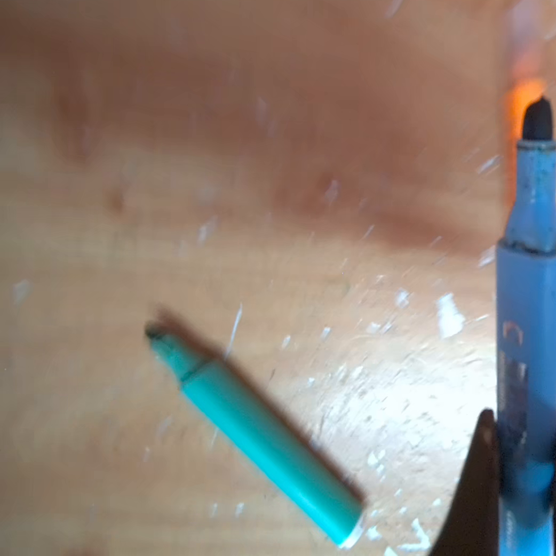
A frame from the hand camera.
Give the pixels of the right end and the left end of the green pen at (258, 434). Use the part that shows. (359, 535) and (149, 325)
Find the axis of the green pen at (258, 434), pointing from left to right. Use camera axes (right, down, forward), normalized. [0.63, 0.77, -0.10]
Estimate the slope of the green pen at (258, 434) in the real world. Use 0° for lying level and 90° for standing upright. 1 deg
